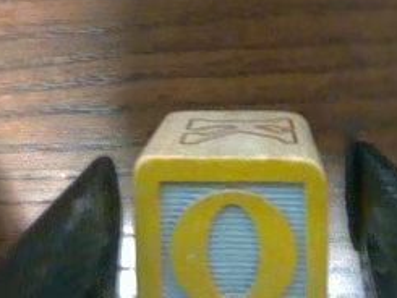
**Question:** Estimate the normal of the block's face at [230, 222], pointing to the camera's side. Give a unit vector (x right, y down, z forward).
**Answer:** [-0.09, 0.23, -0.97]

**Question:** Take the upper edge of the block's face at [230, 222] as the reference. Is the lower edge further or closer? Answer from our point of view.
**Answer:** Further

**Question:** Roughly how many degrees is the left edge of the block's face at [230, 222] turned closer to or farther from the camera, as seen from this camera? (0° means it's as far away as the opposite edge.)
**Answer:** Farther from the camera by 2 deg

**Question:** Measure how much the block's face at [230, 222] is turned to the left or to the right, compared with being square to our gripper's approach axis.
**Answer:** To the left by 3 deg

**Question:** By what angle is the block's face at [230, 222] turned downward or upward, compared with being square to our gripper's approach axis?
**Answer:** Upward by 26 deg

